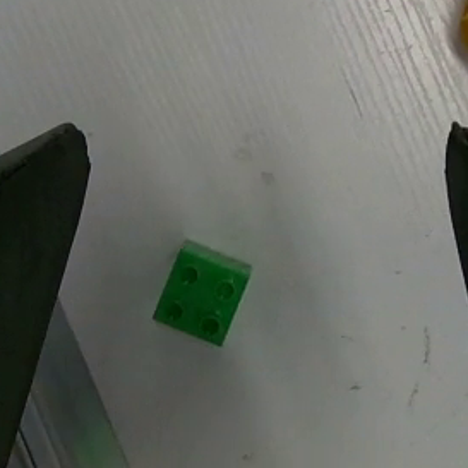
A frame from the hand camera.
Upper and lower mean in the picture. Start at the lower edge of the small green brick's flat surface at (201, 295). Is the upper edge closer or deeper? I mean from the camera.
Closer
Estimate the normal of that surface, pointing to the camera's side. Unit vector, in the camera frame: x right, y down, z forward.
(-0.03, 0.18, -0.98)
